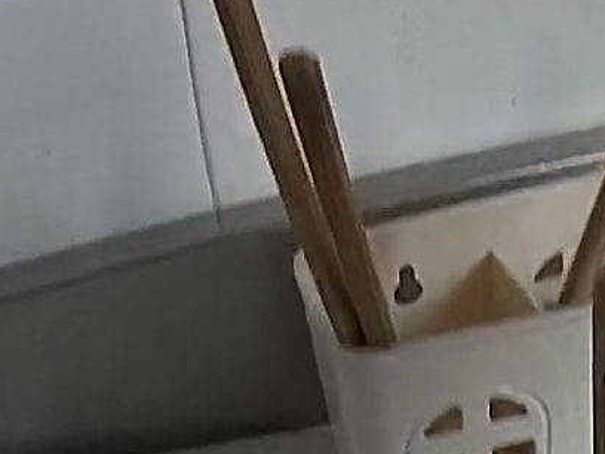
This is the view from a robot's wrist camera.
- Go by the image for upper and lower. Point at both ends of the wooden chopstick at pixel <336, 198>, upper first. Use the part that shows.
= <295, 48> and <382, 348>
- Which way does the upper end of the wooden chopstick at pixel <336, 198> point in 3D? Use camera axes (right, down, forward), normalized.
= x=-0.22, y=-0.59, z=-0.78
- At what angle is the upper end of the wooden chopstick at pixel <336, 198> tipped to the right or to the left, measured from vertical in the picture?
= 16 degrees to the left
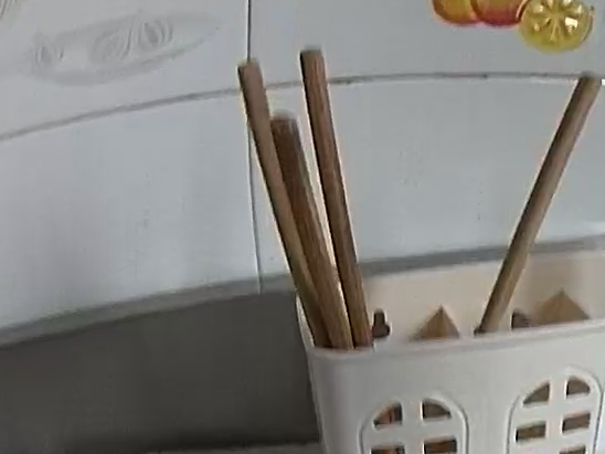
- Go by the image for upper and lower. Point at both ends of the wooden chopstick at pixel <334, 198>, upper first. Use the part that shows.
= <311, 48> and <365, 347>
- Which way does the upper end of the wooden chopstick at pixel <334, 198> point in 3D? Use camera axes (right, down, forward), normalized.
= x=-0.22, y=-0.88, z=-0.42
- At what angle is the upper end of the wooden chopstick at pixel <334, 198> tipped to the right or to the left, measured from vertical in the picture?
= 10 degrees to the left
